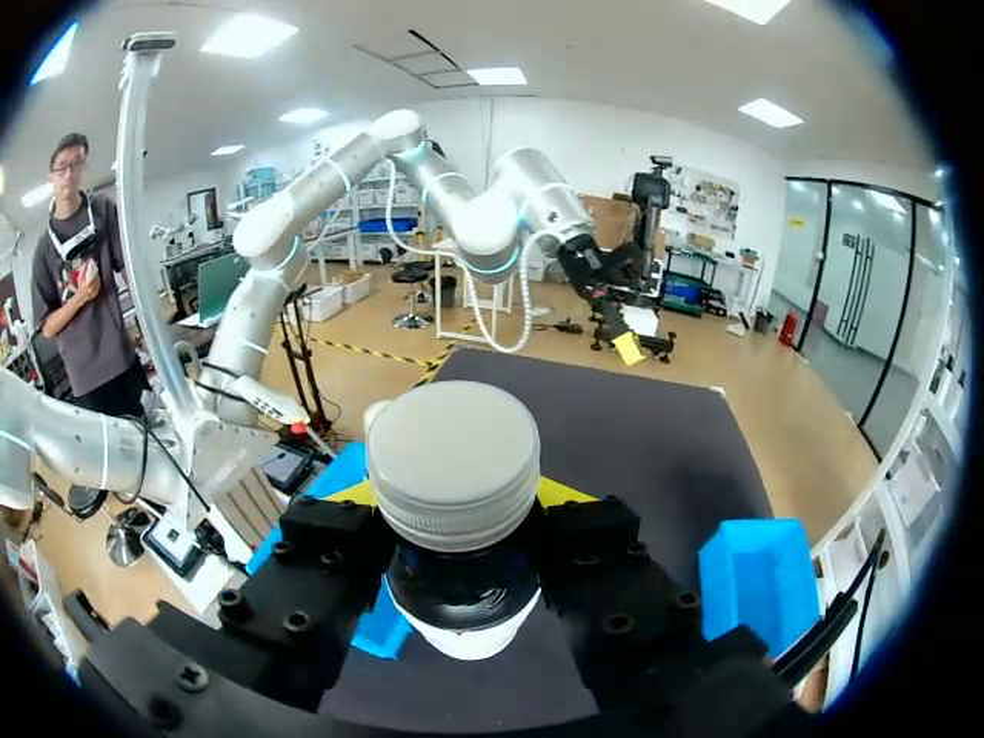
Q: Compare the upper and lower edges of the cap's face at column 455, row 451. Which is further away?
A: Upper.
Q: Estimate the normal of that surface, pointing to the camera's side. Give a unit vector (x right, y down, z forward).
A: x=0.01, y=-0.71, z=-0.70
